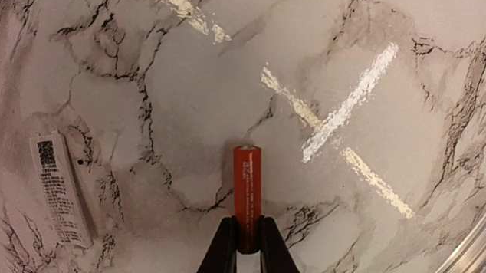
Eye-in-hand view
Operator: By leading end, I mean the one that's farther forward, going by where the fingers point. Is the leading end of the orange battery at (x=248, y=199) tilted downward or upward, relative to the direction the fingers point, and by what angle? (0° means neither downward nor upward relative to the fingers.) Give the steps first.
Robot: Ends: upper (x=247, y=145); lower (x=248, y=253)
Axis, lower to upper (right, down, forward): (-0.01, -0.99, -0.11)
Fingers: (0.01, -0.55, 0.84)
Result: 63 degrees upward
